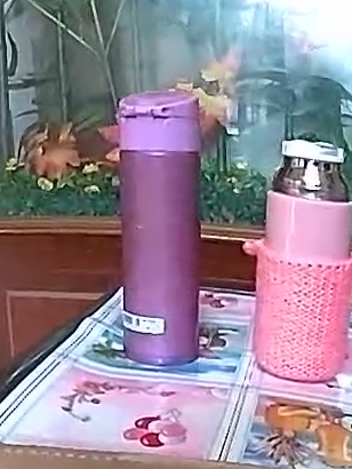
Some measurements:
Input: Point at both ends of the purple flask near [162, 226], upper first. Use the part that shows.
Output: [161, 89] and [160, 365]
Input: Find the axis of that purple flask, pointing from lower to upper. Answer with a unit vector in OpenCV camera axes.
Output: (0.03, -0.99, -0.14)
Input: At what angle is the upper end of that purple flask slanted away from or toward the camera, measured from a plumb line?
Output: away by 1 degree
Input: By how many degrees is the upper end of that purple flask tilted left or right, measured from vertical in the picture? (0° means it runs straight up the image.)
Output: 0 degrees
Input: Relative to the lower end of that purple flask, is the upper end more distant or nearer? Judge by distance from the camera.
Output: nearer
